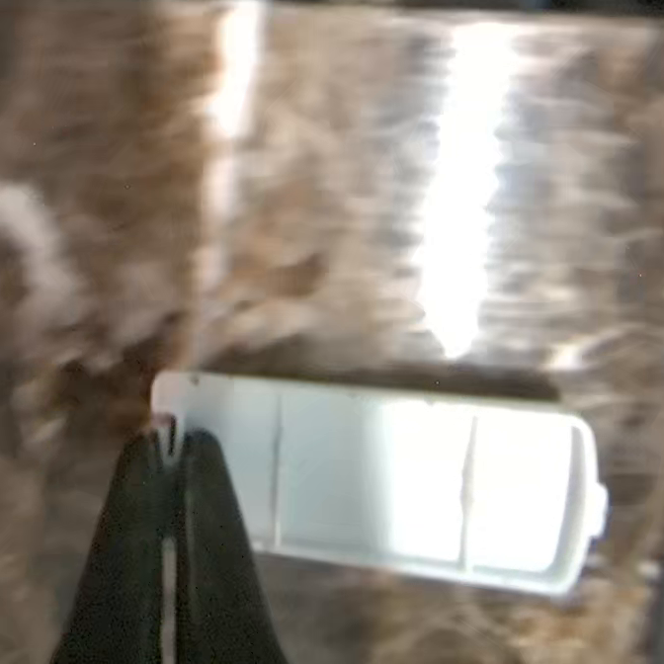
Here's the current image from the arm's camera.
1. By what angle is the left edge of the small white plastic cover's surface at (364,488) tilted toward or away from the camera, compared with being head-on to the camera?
toward by 3 degrees
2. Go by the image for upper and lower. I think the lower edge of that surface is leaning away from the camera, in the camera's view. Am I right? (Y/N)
Y
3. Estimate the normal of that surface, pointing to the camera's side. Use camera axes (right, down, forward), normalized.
[0.02, 0.33, -0.94]
